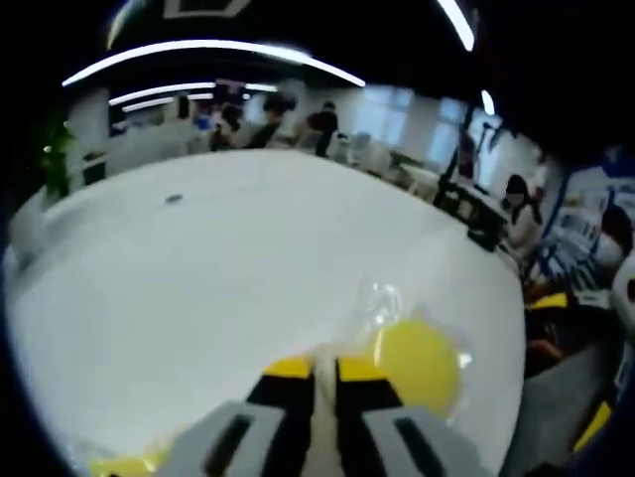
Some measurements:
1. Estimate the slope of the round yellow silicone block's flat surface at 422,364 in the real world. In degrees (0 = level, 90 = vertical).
5 degrees.
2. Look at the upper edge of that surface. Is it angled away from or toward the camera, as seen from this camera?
Away from the camera.
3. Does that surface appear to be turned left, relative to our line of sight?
No.
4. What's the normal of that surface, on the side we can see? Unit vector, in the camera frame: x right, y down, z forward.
x=0.13, y=-0.81, z=-0.57
